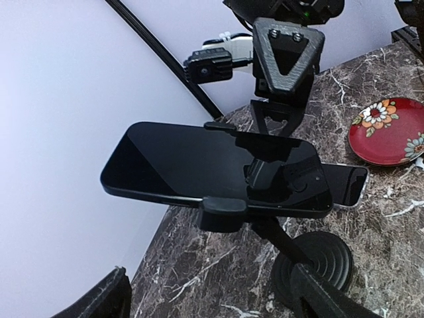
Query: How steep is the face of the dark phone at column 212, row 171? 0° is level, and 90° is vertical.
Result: 43 degrees
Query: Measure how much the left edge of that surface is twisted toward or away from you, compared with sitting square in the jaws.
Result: 5 degrees toward me
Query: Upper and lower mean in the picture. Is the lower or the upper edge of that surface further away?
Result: The upper edge
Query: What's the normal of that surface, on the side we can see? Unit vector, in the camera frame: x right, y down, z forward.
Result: x=0.07, y=-0.72, z=-0.69
